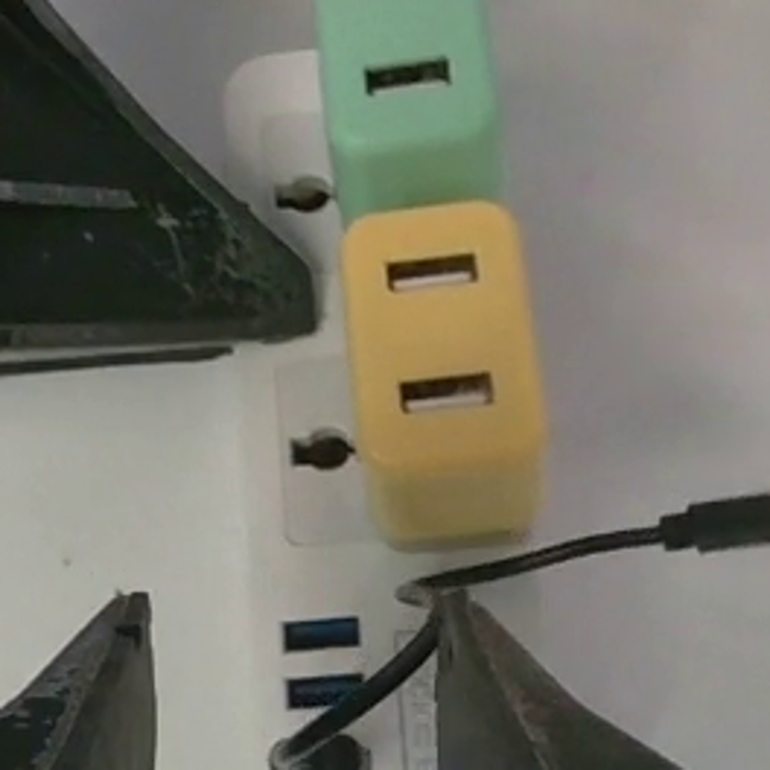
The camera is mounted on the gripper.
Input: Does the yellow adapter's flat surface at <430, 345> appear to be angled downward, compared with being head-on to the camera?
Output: no
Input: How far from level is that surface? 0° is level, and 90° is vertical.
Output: 3°
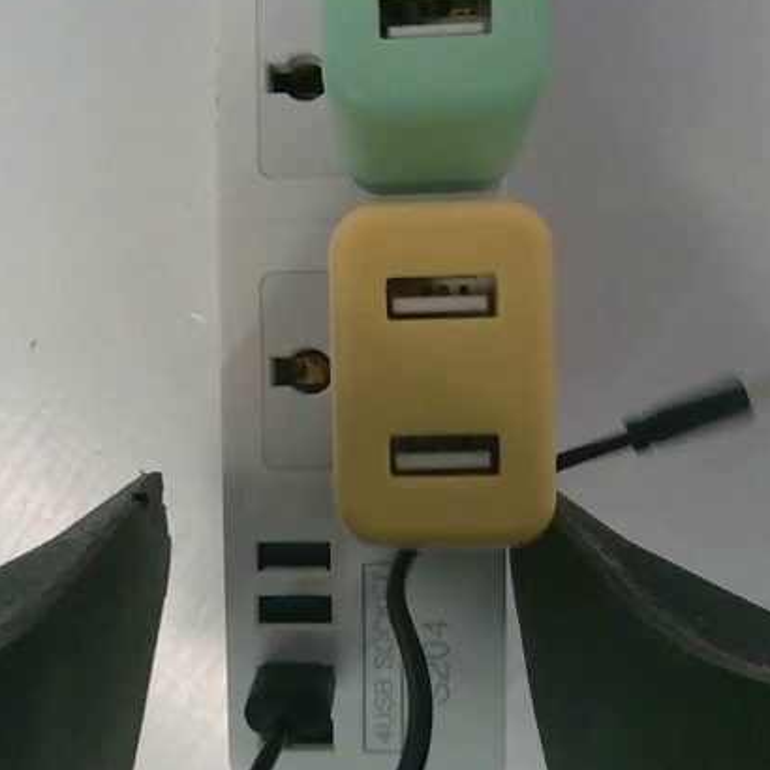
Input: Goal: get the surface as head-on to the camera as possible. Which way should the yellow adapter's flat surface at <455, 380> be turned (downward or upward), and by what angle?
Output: turn it upward by 5°
